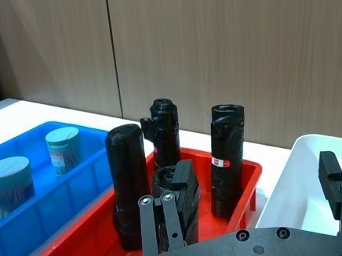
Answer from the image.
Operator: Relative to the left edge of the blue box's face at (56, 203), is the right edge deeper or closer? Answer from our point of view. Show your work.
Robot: Normal (right, down, forward): x=0.85, y=0.21, z=-0.48
Result: Deeper.
